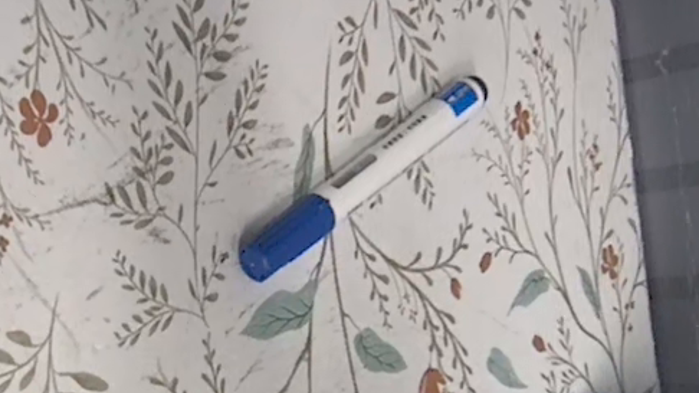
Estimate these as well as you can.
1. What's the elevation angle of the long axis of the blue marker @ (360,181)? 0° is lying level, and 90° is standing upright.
2 deg
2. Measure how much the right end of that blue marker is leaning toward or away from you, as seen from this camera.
43 deg away
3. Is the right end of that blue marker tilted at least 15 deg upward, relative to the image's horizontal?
yes
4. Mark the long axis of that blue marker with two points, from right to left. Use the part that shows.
(482,81) and (246,274)
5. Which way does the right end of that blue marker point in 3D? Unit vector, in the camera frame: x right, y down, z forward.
(0.59, -0.46, 0.66)
